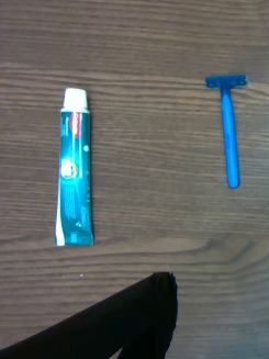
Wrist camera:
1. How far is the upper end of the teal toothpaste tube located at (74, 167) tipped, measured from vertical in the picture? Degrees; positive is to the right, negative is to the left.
1
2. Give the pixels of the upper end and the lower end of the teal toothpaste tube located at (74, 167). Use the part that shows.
(75, 88) and (73, 247)
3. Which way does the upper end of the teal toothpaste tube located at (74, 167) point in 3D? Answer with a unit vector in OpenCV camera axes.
(0.00, -1.00, -0.01)
